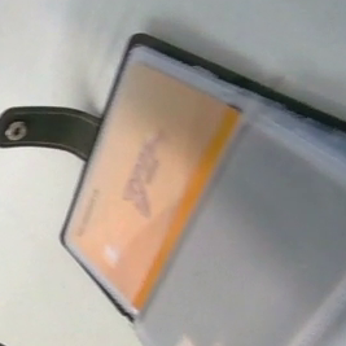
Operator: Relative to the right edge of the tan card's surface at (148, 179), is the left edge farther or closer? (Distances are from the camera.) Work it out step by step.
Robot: Normal (right, down, forward): x=-0.75, y=-0.03, z=-0.66
Result: farther
